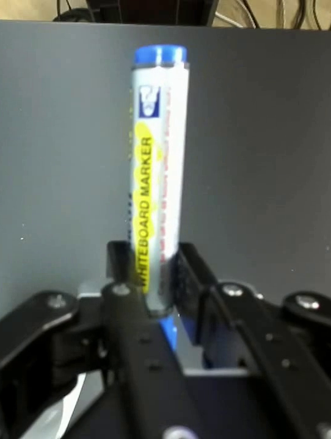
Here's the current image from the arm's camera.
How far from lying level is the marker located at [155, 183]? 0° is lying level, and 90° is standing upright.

22°

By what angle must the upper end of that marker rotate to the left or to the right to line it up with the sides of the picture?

turn it 1° to the left

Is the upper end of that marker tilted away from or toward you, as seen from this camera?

toward me

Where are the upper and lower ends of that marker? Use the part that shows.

[157, 45] and [153, 315]

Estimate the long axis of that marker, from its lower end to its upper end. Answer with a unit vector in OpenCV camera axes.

[0.02, -0.95, -0.30]

